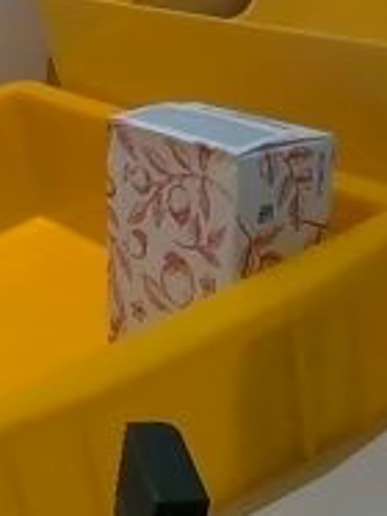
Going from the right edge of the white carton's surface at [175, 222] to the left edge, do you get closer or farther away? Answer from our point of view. Farther away
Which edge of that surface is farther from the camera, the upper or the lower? Lower
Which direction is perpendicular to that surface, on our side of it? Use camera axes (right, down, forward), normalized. x=-0.77, y=0.30, z=-0.57
